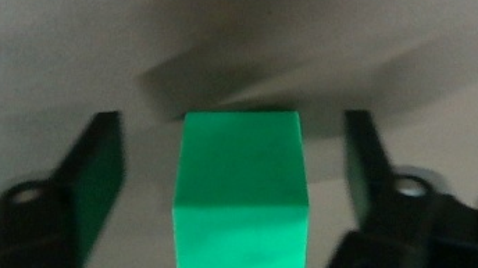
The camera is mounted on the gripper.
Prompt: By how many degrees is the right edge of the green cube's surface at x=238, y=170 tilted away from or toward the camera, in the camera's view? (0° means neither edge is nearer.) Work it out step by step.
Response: Normal (right, down, forward): [-0.03, -0.67, -0.74]
Result: toward by 2 degrees

